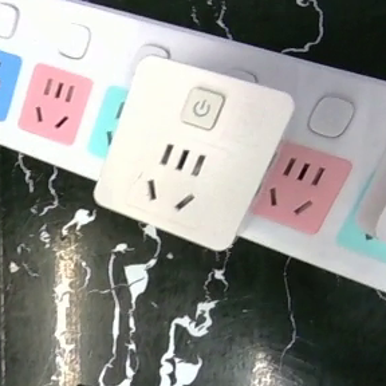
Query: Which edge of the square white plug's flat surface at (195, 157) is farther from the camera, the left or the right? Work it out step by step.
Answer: Normal (right, down, forward): x=-0.16, y=0.03, z=-0.99
Result: The left edge.
